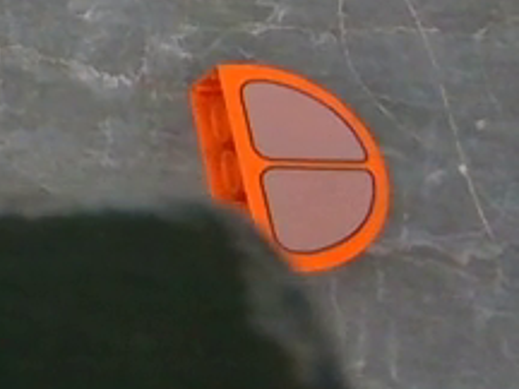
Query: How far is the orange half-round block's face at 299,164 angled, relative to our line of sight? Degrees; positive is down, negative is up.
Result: -13
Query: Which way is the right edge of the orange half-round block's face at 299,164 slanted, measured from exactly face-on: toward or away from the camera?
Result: away
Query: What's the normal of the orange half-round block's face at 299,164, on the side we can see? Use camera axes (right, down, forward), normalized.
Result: (0.32, -0.19, -0.93)
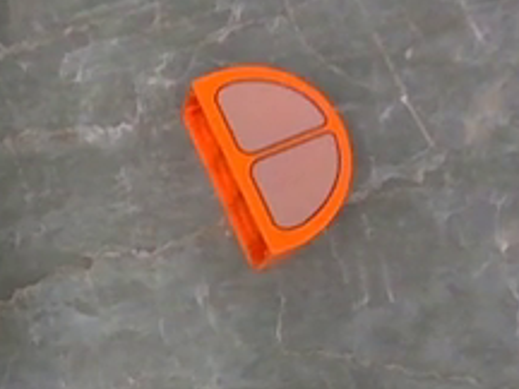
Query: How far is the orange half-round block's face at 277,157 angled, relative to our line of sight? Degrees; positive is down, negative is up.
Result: -17
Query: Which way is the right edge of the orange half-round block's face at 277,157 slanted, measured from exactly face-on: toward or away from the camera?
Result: away
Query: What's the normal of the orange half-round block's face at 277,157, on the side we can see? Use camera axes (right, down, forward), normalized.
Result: (0.17, -0.26, -0.95)
